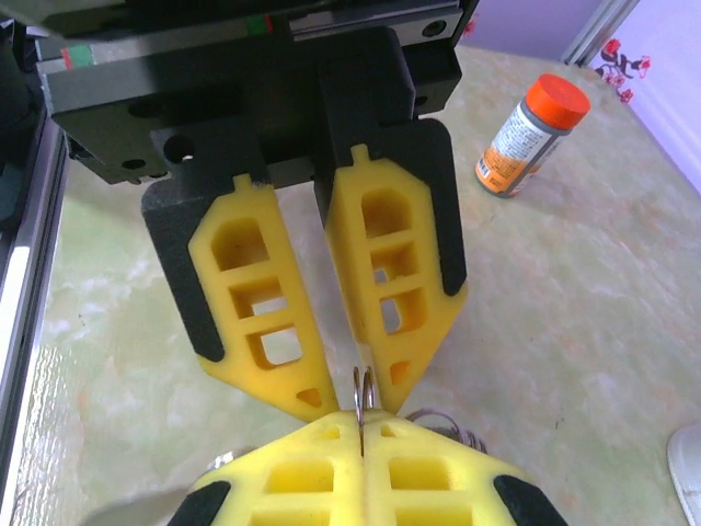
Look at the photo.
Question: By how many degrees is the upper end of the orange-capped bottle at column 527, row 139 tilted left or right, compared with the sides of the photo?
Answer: right by 38°

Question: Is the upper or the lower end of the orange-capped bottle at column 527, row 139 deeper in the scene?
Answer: the lower end

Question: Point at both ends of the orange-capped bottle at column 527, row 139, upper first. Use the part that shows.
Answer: column 571, row 82 and column 487, row 191

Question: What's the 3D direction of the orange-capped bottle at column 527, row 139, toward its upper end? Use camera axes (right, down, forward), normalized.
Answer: x=0.29, y=-0.56, z=-0.77

